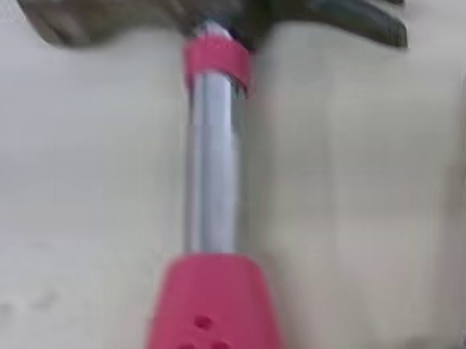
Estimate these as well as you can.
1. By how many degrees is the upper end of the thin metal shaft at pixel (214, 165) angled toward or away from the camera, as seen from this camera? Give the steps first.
Ends: upper (216, 72); lower (212, 254)
Axis, lower to upper (right, down, forward): (0.04, -0.85, 0.53)
Result: 33 degrees away from the camera
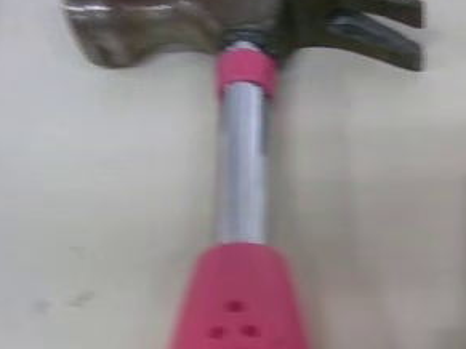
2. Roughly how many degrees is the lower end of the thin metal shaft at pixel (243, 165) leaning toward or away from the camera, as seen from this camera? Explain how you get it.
Ends: lower (240, 243); upper (245, 83)
Axis, upper to lower (right, down, forward): (-0.05, 0.79, -0.61)
Result: 39 degrees toward the camera
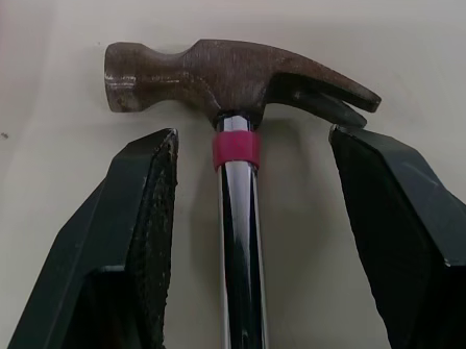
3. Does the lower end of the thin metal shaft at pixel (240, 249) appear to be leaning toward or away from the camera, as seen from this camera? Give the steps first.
Ends: lower (244, 348); upper (236, 161)
Axis, upper to lower (right, down, forward): (0.03, 0.90, -0.43)
Result: Toward the camera
